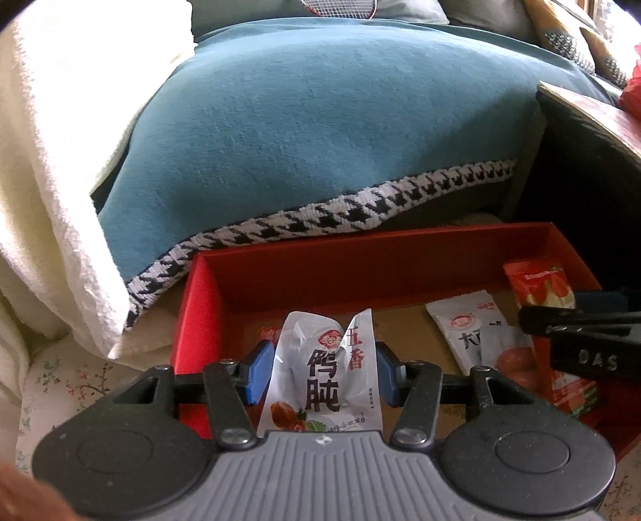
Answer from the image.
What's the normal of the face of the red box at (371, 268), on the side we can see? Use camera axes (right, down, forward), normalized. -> (0.10, 0.60, -0.79)
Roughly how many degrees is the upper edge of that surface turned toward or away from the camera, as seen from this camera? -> toward by 40°
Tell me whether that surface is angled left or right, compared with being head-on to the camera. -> right
